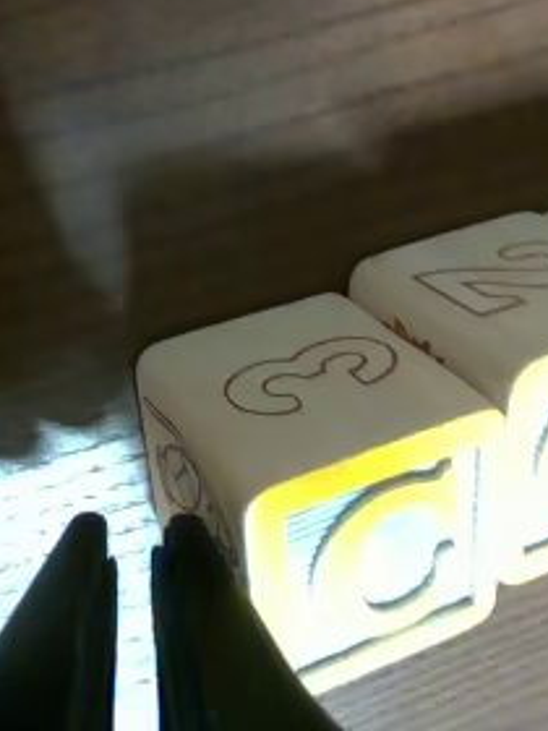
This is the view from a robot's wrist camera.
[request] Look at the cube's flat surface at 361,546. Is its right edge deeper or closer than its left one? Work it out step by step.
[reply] Normal (right, down, forward): x=0.46, y=0.36, z=-0.81
Result: deeper
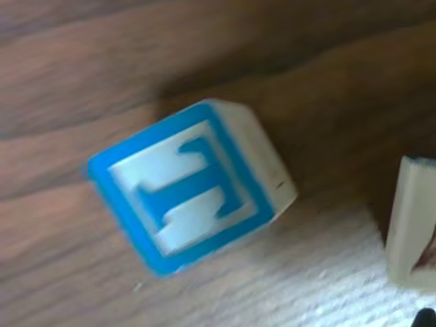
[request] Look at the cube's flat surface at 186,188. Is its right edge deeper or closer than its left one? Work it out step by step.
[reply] Normal (right, down, forward): x=-0.30, y=0.07, z=-0.95
Result: closer
